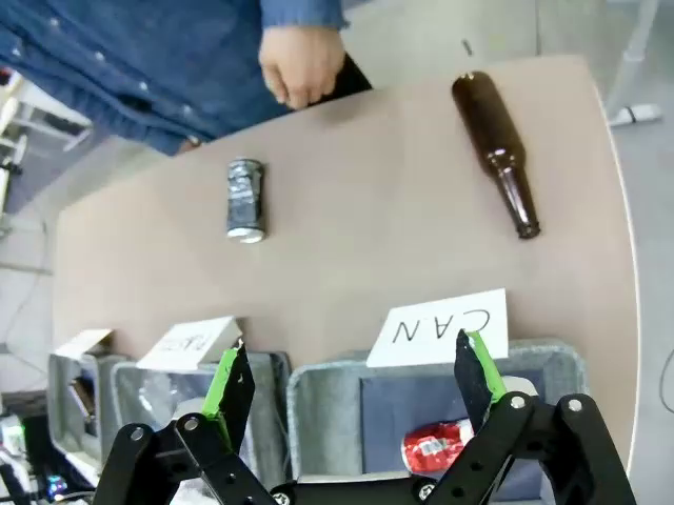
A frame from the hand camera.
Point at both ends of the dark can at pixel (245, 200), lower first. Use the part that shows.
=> (246, 242) and (244, 158)
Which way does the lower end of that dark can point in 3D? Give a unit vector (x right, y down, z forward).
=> x=0.08, y=0.98, z=-0.17
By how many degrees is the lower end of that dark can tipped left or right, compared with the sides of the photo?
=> 1 degree right.
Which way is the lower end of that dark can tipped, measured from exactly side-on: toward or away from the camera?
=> Toward.
